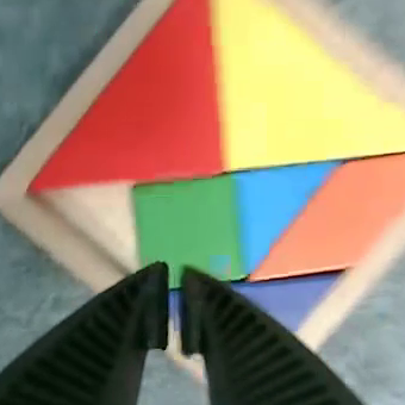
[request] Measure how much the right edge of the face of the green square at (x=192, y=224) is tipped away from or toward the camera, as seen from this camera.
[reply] 7 degrees toward the camera
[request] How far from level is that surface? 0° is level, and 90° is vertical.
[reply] 3 degrees
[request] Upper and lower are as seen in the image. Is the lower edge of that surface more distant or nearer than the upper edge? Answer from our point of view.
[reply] more distant
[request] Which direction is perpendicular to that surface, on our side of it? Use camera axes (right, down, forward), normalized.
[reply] x=-0.10, y=0.12, z=-0.99
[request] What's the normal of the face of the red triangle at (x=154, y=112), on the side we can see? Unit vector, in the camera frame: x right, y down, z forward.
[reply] x=-0.08, y=0.11, z=-0.99
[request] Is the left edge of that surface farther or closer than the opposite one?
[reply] farther
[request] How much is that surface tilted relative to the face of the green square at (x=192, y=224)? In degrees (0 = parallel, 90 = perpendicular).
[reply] 2 degrees
